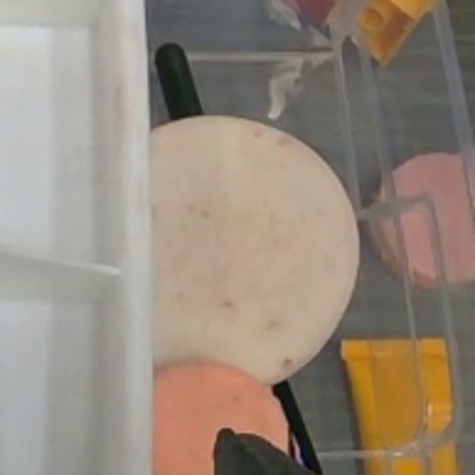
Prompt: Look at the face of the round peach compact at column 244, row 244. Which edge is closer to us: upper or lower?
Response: lower

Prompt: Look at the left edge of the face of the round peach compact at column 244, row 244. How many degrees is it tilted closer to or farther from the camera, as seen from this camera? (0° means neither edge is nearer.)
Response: 5° closer

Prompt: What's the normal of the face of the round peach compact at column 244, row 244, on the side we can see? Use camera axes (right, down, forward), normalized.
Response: [0.08, -0.25, -0.97]

